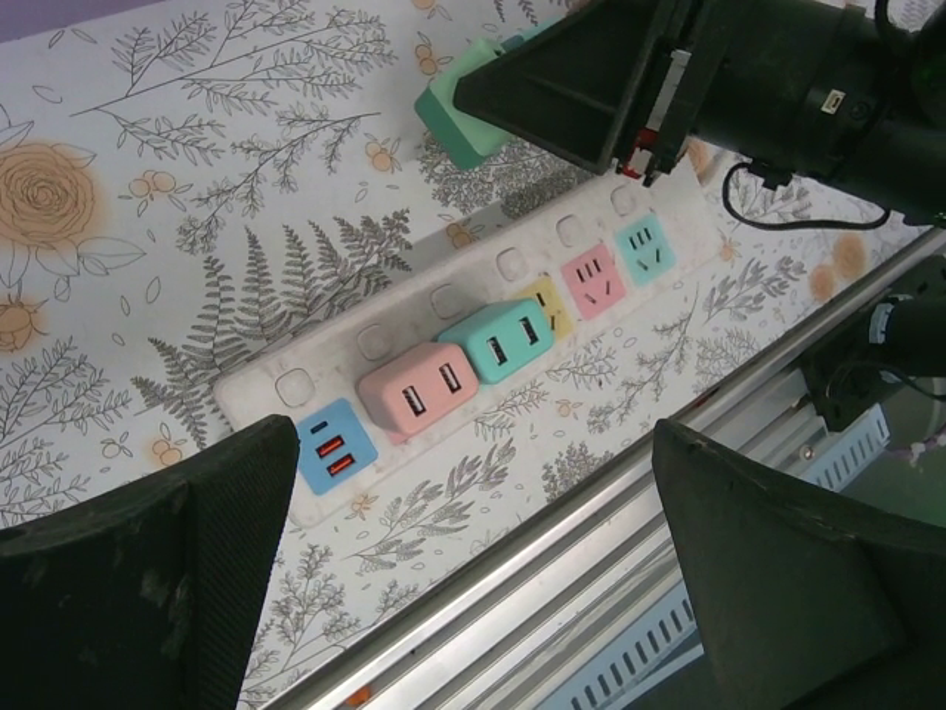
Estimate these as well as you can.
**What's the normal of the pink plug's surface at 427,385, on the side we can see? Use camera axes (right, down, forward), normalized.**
x=0.39, y=-0.02, z=-0.92

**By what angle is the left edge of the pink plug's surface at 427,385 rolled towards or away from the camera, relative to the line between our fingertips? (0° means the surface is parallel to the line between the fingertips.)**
24 deg towards.

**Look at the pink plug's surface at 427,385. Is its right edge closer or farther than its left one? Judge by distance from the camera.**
Farther.

